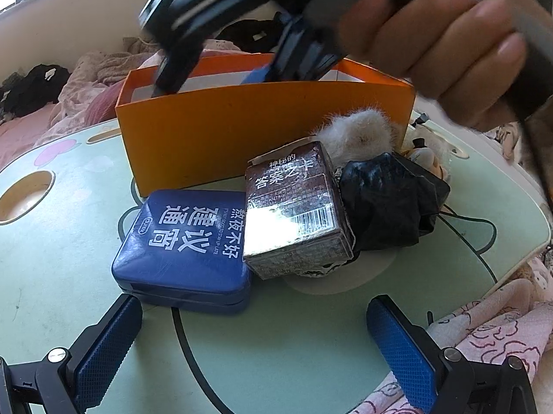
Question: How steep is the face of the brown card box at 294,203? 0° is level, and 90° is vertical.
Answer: 25°

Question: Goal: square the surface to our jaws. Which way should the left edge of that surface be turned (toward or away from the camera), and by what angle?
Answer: turn it toward the camera by 25°

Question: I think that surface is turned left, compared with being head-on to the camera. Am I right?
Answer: yes

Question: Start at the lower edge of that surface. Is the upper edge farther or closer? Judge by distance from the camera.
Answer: farther

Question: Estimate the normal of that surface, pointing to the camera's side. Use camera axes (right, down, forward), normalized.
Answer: x=-0.35, y=-0.66, z=-0.66

